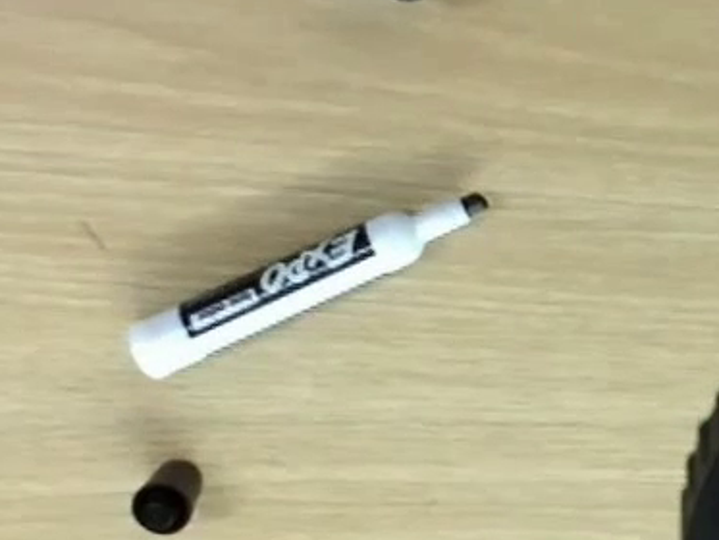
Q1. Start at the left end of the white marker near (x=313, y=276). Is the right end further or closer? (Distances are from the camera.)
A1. Closer.

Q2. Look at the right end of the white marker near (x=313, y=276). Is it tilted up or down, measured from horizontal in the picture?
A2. Up.

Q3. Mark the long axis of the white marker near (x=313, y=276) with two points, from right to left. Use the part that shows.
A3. (x=485, y=199) and (x=132, y=357)

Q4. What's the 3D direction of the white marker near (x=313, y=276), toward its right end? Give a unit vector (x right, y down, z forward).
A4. (0.89, -0.42, -0.18)

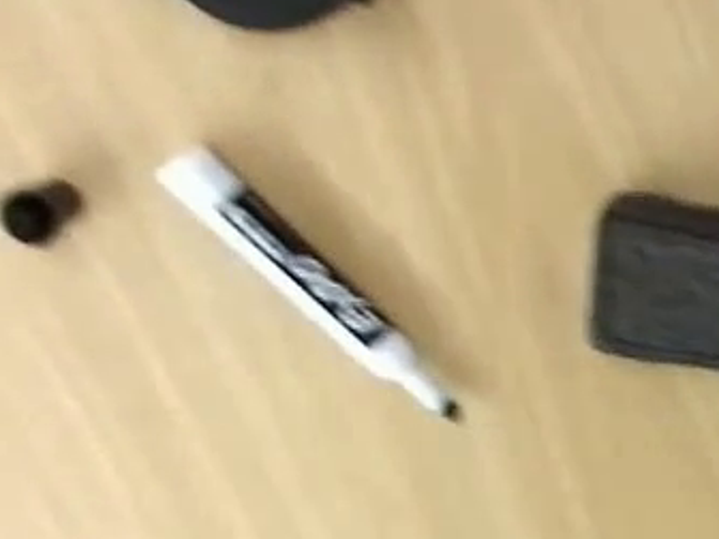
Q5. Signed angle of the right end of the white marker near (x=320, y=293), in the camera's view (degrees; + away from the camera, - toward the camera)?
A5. 4

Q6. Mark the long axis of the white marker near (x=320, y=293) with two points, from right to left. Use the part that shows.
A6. (x=457, y=417) and (x=172, y=157)

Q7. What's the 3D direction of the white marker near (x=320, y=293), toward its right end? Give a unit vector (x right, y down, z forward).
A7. (0.71, 0.70, 0.07)

